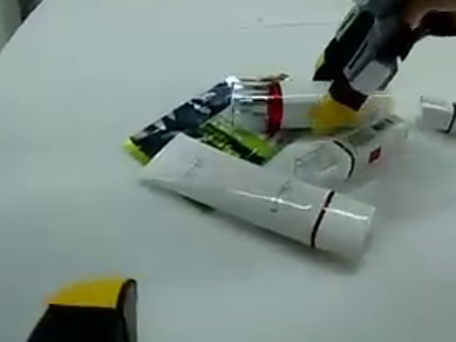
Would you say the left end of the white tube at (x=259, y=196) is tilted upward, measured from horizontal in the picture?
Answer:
yes
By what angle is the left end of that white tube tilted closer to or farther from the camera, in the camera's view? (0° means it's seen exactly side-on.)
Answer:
farther from the camera by 26 degrees
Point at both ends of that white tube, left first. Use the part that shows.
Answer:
(x=153, y=148) and (x=369, y=237)
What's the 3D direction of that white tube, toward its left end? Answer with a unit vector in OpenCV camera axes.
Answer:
x=-0.81, y=-0.33, z=0.49
